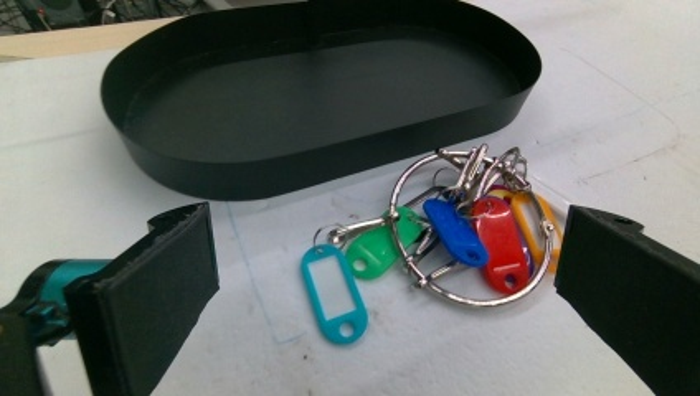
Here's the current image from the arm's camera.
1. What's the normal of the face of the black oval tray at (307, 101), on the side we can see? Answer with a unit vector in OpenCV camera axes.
x=0.10, y=-0.60, z=-0.79
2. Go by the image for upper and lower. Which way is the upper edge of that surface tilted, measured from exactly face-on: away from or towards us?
away
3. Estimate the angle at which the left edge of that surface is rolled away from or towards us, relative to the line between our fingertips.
towards by 6 degrees
